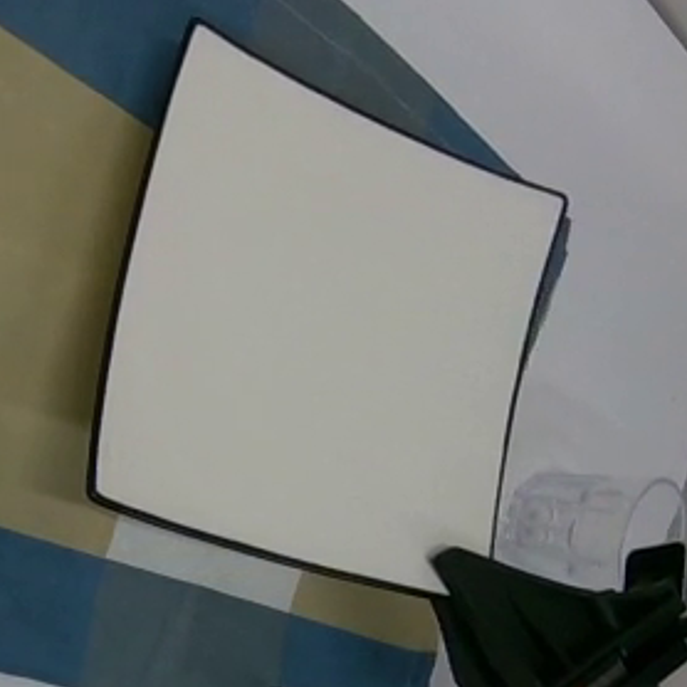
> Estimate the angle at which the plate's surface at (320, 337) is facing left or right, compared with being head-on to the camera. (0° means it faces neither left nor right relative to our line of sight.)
Right by 30 degrees.
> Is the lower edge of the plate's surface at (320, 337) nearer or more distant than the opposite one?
Nearer.
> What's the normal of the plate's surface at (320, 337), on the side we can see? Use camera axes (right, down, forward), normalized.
(0.51, -0.21, -0.83)
